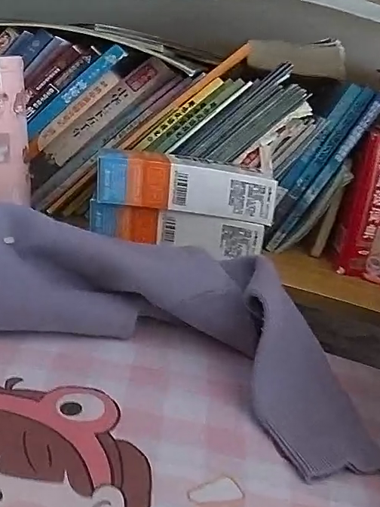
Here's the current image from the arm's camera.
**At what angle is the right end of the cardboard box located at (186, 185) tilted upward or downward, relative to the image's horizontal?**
9 degrees downward.

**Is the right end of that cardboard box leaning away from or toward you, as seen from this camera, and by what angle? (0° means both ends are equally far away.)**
8 degrees away from me.

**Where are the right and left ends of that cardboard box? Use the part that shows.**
(275, 202) and (97, 175)

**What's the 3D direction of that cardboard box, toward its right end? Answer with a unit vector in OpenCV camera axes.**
[0.98, 0.11, 0.15]

